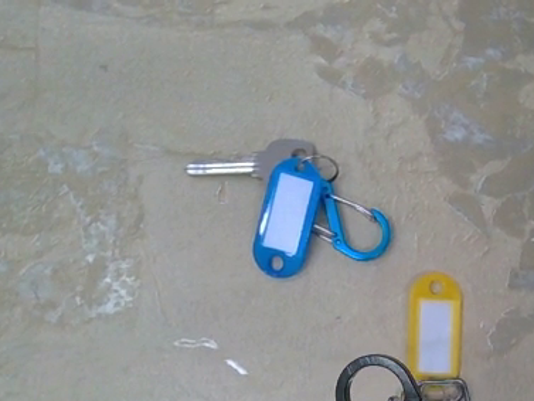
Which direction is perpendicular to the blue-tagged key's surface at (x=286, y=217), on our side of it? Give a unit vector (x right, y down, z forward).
(-0.36, -0.10, -0.93)
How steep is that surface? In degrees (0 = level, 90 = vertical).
15°
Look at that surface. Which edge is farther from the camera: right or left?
The left edge
